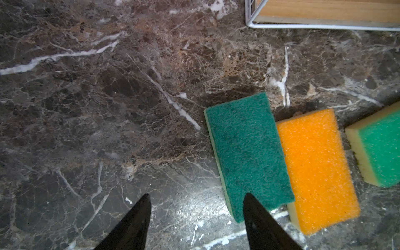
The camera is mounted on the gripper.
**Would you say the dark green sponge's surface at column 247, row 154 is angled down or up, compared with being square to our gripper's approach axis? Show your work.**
Normal (right, down, forward): [0.11, -0.02, -0.99]
Fingers: [-0.04, -0.47, 0.88]
Result: up

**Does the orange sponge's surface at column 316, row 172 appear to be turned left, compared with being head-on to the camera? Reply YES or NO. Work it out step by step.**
Normal (right, down, forward): [0.11, -0.01, -0.99]
Result: NO

